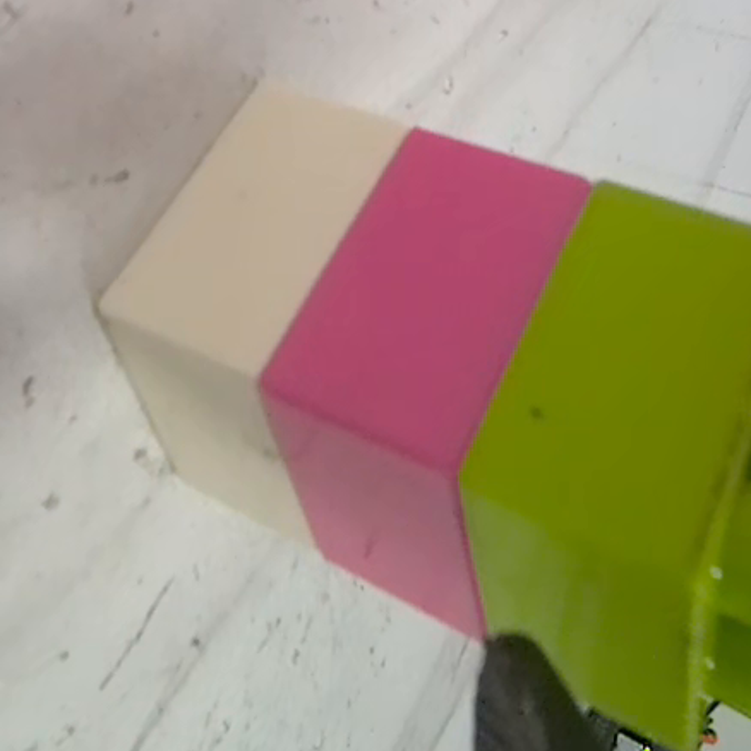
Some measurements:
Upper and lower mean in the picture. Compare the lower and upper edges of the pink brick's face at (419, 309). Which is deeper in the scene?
upper

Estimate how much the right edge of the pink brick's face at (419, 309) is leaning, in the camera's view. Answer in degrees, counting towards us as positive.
4

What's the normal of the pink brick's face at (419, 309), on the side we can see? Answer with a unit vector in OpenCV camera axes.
[-0.09, -0.47, -0.88]

